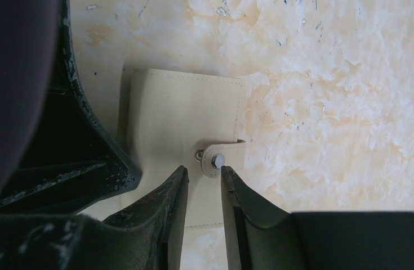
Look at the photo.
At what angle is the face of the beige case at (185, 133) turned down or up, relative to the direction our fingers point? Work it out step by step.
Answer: Normal (right, down, forward): (0.36, 0.20, -0.91)
Fingers: (0.01, -0.76, 0.65)
Result: up by 37°
